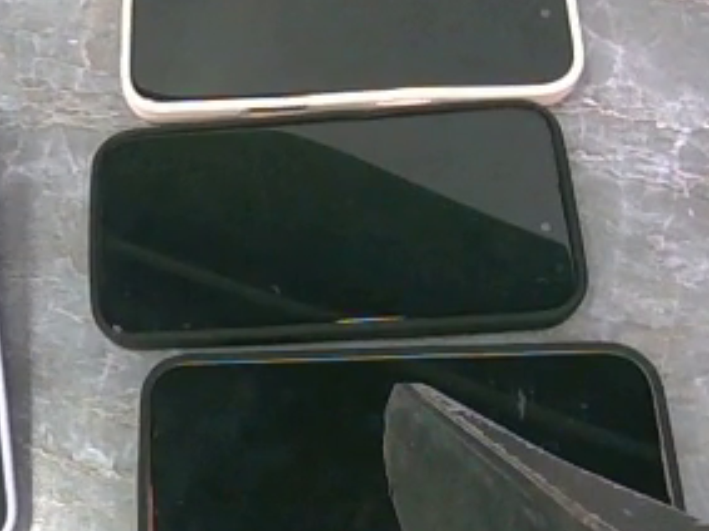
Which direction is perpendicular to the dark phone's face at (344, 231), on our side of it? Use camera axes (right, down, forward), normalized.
[0.05, -0.32, -0.94]

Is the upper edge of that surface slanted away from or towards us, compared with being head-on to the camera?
Away from us.

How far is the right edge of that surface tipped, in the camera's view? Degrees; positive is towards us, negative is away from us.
-3

